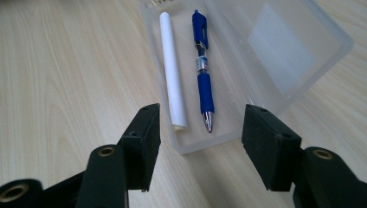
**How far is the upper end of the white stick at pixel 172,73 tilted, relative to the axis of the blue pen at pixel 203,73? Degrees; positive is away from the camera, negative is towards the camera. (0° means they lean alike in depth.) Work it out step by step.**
Ends: upper 164,12; lower 179,129
Axis, lower to upper (right, down, forward): [-0.13, -0.87, 0.48]
Other ends: upper 198,9; lower 208,132
Other axis, lower to upper: [-0.02, -0.89, 0.45]
Result: 2

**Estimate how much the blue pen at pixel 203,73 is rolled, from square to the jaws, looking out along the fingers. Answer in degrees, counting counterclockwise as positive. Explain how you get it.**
Ends: upper 198,9; lower 208,132
Axis, lower to upper (right, down, forward): [-0.02, -0.89, 0.45]
Fingers: [-0.01, -0.29, 0.96]
Result: 2

